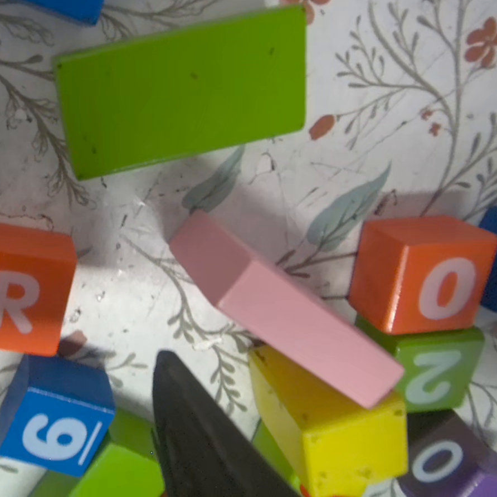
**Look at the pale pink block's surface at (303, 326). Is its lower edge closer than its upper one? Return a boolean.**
False

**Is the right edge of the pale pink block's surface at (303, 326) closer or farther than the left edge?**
Farther.

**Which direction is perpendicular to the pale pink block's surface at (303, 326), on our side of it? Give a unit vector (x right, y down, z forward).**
(0.43, 0.49, -0.76)

